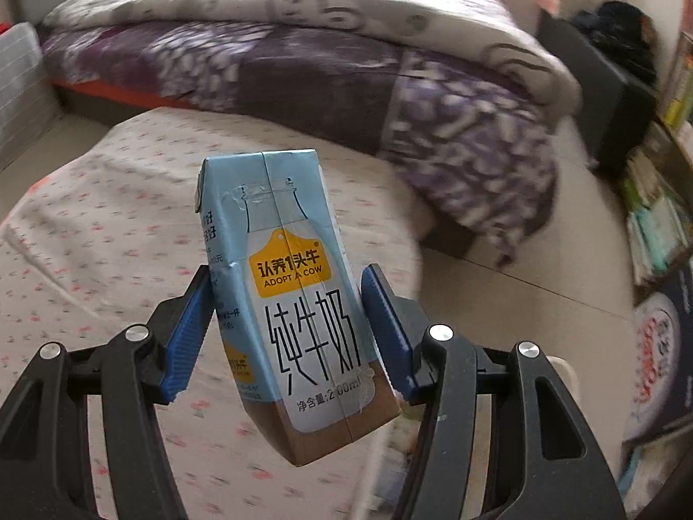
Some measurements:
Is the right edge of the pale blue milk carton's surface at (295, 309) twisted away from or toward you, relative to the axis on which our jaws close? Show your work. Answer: Normal (right, down, forward): x=0.45, y=-0.24, z=-0.86
Line between the fingertips: x=0.98, y=-0.02, z=0.18
Result: Away from me.
